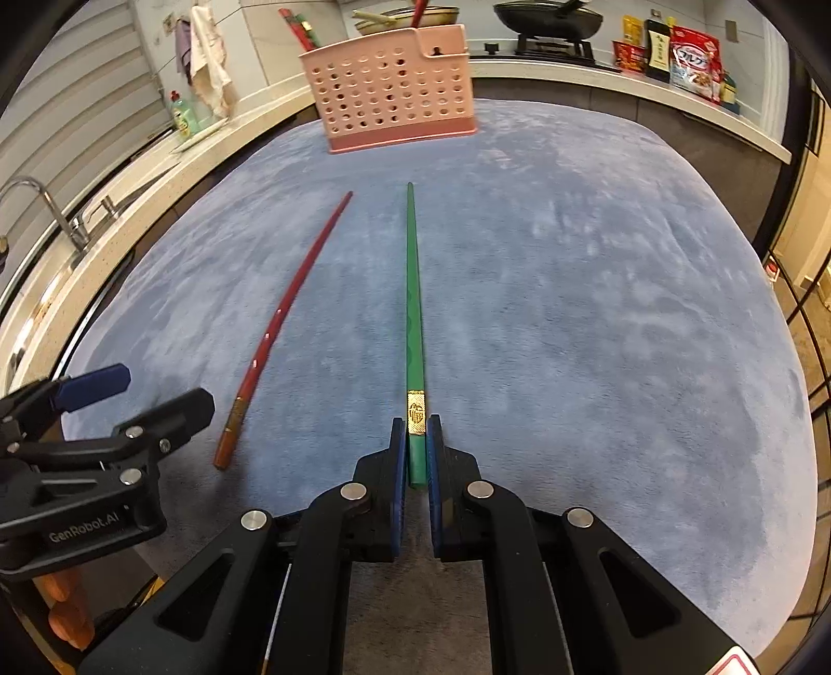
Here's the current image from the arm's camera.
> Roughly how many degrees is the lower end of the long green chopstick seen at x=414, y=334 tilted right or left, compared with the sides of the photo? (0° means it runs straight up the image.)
2 degrees right.
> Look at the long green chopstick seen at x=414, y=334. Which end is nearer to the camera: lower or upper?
The lower end.
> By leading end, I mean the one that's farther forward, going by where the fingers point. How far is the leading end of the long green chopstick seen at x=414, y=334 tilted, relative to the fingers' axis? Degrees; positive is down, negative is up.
-39
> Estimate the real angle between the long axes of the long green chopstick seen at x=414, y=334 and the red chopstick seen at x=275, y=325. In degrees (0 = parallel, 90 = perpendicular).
12 degrees.
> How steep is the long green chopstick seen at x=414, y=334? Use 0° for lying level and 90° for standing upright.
2 degrees.
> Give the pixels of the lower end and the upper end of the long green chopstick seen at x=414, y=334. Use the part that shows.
x=418, y=486 and x=410, y=183
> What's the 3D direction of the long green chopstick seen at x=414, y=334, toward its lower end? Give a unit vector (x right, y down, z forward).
[0.02, 0.79, -0.62]
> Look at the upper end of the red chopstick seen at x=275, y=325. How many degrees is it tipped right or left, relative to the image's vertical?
26 degrees right.
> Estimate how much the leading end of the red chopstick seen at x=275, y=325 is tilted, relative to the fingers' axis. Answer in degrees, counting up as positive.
43
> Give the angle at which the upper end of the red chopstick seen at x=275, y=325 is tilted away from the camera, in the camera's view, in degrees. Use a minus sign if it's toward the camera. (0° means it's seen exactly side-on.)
35
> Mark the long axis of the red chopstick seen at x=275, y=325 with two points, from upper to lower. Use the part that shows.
x=351, y=191 and x=218, y=469
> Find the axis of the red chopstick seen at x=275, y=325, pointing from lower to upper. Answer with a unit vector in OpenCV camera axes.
[0.17, -0.81, 0.56]
